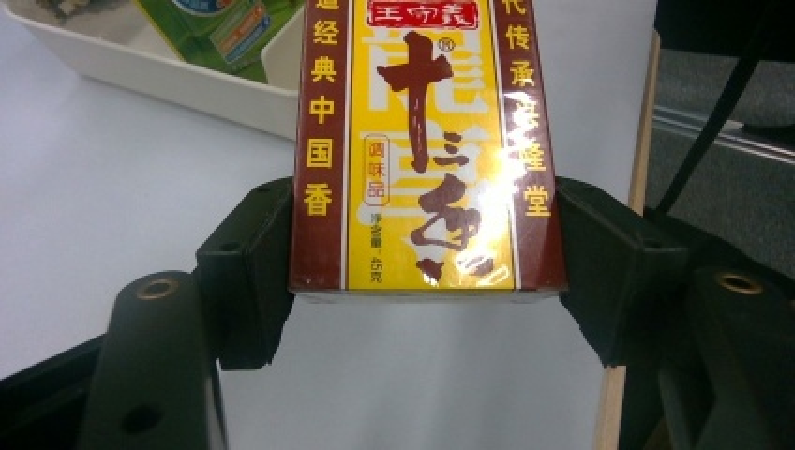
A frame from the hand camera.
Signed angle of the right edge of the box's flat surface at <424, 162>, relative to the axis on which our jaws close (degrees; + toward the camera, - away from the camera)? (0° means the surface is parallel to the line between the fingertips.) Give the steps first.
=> Normal (right, down, forward): (0.05, -0.27, -0.96)
Line between the fingertips: (1.00, 0.00, 0.00)
Result: -3
